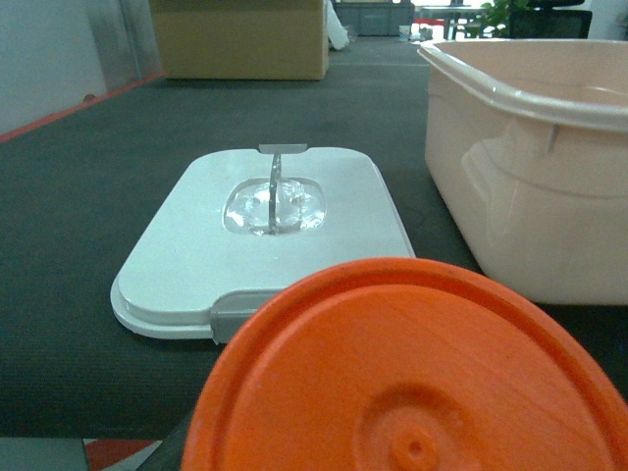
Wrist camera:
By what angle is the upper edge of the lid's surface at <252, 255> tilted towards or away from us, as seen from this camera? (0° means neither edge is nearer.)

away from us by 56 deg

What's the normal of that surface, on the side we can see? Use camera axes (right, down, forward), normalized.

[-0.02, -0.85, -0.52]

